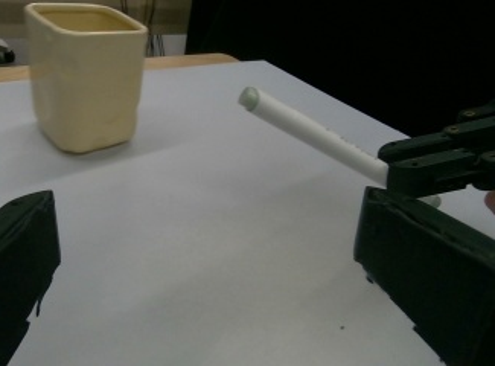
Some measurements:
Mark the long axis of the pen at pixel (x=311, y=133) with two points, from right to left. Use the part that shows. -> (x=391, y=179) and (x=241, y=92)
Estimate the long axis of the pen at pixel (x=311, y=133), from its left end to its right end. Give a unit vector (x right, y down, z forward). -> (0.80, 0.40, 0.45)
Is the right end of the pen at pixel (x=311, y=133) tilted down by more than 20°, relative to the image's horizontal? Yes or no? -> Yes.
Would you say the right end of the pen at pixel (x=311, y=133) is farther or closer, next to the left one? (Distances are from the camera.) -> Farther.
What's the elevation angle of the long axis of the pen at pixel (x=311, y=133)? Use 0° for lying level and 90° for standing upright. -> 19°.
